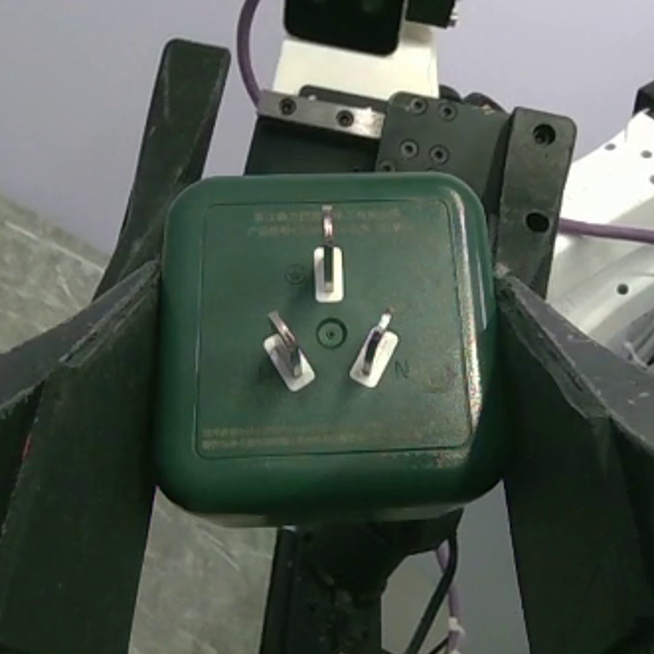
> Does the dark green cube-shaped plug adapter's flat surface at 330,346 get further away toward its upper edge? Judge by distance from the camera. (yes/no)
yes
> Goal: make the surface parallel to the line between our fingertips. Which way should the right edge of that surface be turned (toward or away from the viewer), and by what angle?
turn it toward the viewer by 2°
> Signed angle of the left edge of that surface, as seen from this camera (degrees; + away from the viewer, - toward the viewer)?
1
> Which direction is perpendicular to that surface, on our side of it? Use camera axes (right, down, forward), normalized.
[-0.03, -0.20, -0.98]
